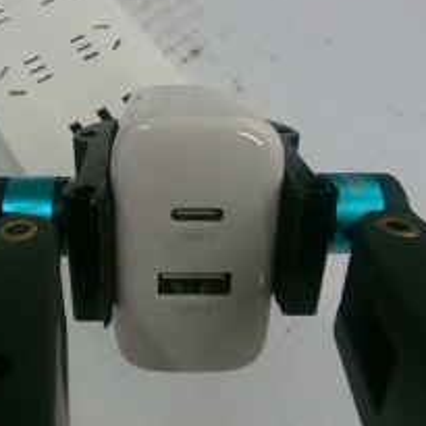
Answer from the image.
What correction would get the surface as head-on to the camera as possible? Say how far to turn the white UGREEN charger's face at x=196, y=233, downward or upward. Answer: Turn it 22 deg up
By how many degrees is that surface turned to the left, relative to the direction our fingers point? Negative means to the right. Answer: 0
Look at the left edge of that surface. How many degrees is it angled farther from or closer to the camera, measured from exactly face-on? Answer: 6 deg closer
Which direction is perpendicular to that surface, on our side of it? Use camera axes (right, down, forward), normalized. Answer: (0.14, 0.33, -0.93)
